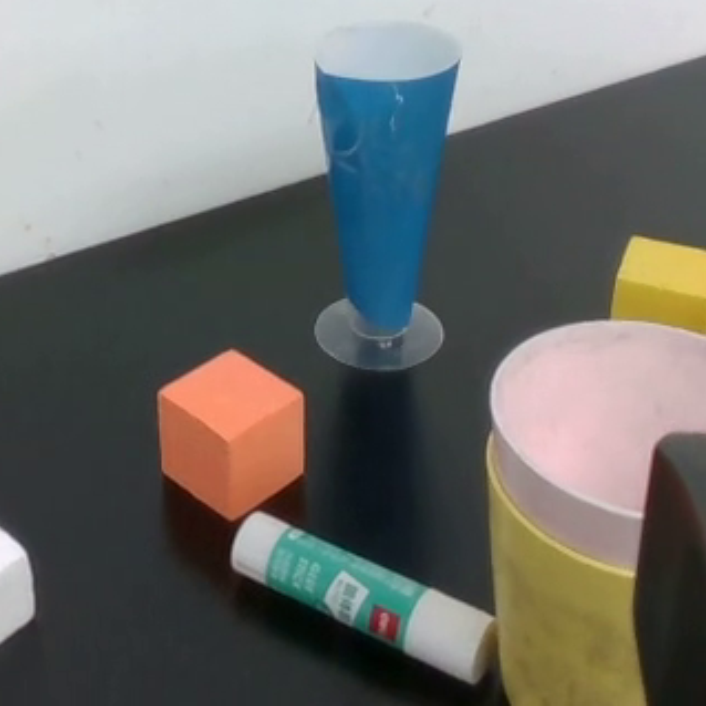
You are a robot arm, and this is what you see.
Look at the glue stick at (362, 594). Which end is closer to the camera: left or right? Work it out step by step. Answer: Ends: left (235, 537); right (494, 654)
Axis, right to left (right, down, forward): [-0.87, -0.29, 0.40]
Result: right
